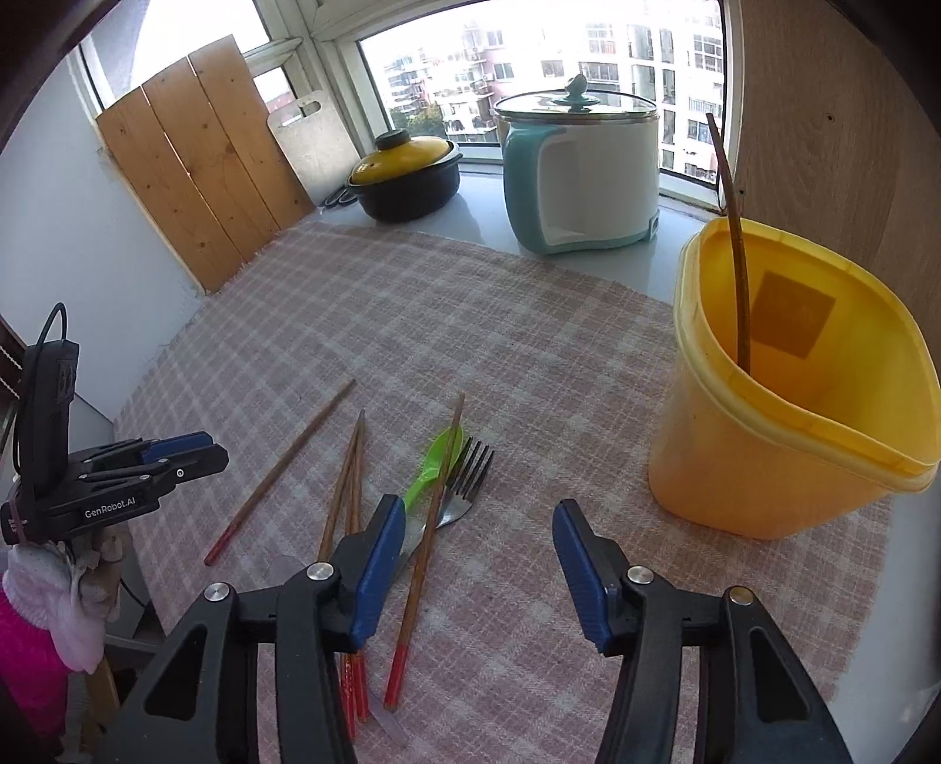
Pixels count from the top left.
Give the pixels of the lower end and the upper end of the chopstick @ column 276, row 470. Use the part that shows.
column 206, row 566 and column 354, row 379
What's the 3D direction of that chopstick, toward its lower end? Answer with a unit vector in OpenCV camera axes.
x=-0.60, y=0.71, z=-0.36
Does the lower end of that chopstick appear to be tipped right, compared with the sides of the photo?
No.
